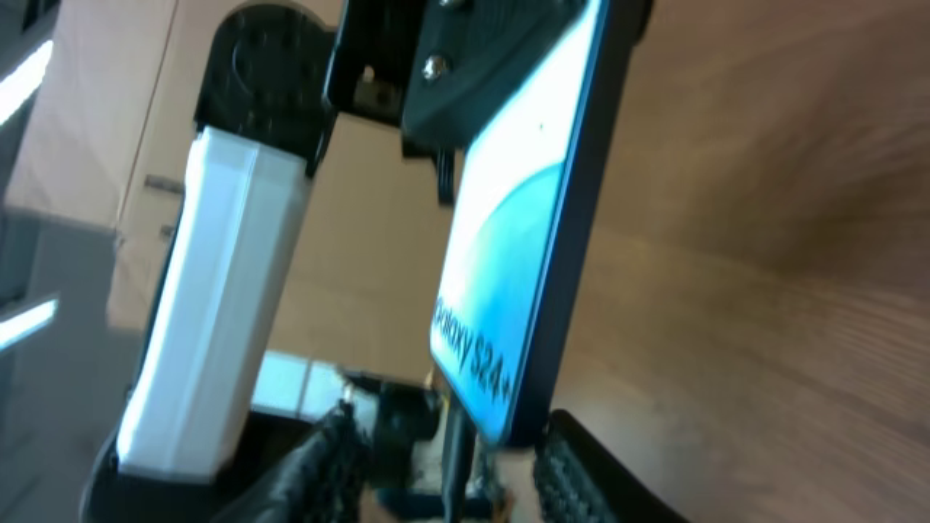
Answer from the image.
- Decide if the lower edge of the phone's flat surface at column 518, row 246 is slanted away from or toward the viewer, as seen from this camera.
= Toward.
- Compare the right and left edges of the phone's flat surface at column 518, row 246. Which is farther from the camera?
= Left.
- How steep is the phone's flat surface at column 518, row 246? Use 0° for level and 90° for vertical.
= 2°.
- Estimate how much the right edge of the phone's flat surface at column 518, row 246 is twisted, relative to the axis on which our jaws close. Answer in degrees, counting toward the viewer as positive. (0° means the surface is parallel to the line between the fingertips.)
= 69
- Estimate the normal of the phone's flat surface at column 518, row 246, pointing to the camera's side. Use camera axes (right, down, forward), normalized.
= x=-0.93, y=-0.21, z=-0.31
